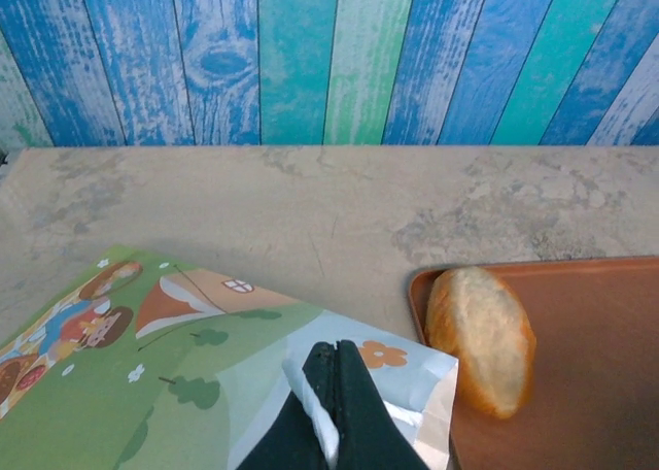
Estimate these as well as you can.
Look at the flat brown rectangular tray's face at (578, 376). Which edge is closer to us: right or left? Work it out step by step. Normal (right, down, forward): (0.09, -0.66, -0.75)
Result: left
